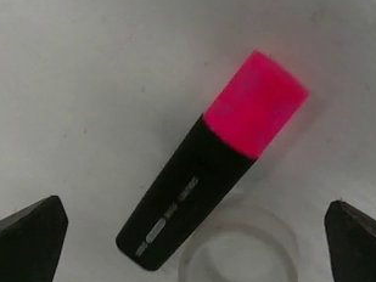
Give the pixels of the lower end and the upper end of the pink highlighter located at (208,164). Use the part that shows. (134,261) and (282,67)
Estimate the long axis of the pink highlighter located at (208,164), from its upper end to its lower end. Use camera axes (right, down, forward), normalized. (-0.53, 0.74, 0.40)
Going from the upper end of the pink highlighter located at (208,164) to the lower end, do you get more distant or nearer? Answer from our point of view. More distant.
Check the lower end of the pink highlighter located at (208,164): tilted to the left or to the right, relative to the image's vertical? Left.
